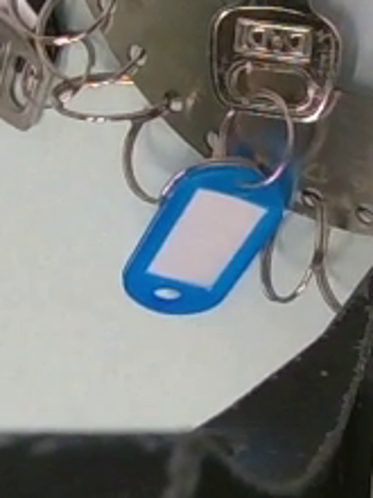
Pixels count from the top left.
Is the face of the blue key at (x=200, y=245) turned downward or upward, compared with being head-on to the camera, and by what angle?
36° down

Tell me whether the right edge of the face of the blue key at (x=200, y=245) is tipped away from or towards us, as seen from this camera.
towards

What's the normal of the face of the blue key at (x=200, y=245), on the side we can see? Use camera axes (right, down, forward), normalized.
(-0.34, 0.56, -0.76)

